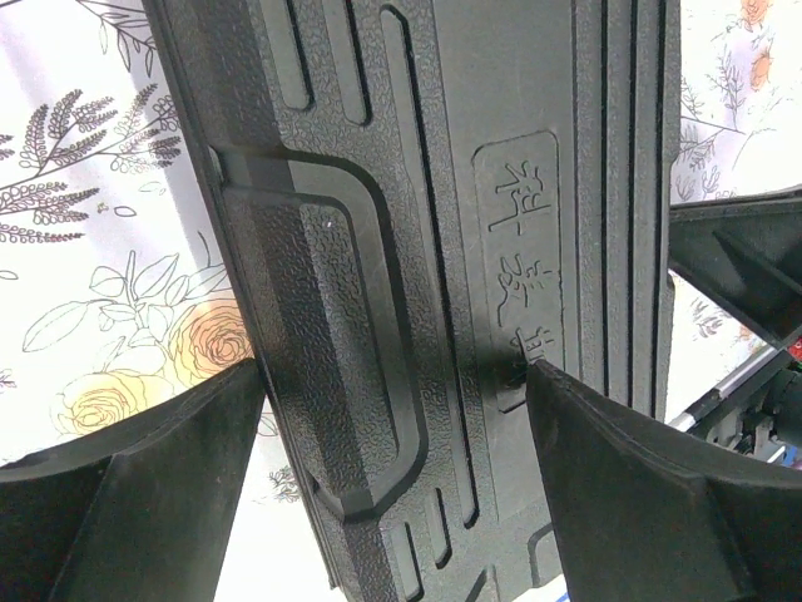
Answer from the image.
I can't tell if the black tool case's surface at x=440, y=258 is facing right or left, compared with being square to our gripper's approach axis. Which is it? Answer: Right.
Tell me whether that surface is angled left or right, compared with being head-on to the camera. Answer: Right.
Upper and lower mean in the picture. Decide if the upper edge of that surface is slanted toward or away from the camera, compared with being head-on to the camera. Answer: Toward.
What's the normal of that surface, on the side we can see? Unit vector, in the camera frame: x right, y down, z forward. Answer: (0.49, 0.24, -0.84)
